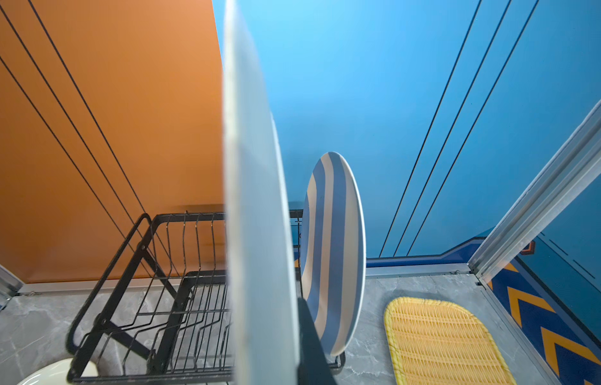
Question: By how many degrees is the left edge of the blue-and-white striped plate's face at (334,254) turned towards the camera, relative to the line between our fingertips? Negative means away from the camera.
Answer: -81

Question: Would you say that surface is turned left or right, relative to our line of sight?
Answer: left

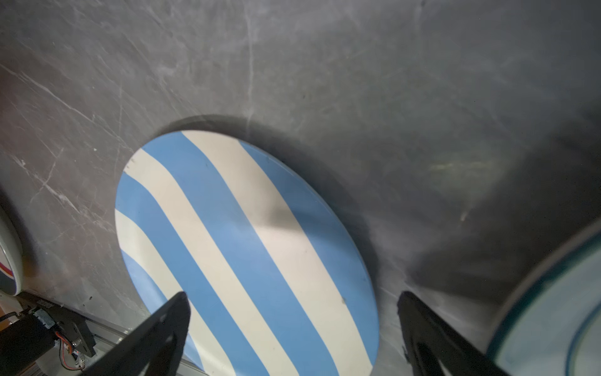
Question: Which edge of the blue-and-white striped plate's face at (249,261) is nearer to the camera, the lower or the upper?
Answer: the upper edge

